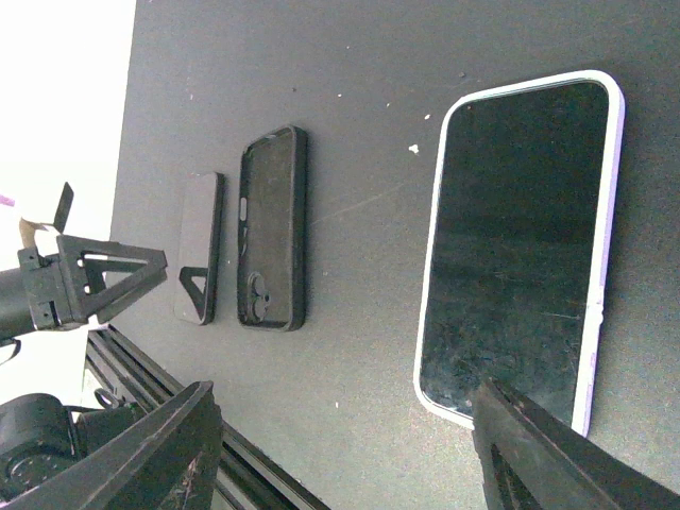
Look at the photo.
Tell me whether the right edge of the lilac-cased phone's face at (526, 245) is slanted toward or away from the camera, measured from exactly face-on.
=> toward the camera
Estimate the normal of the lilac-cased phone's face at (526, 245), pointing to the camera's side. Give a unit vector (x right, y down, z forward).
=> (-0.72, -0.07, -0.69)
